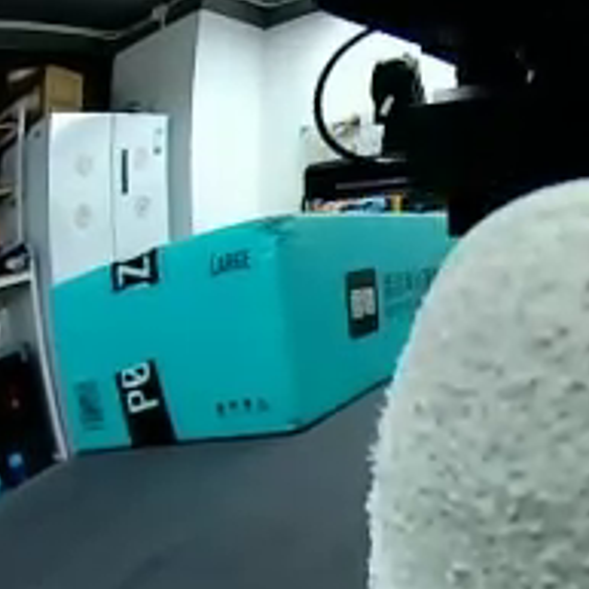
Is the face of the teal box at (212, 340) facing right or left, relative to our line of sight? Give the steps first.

Normal (right, down, forward): (-0.52, 0.12, -0.85)
Result: left

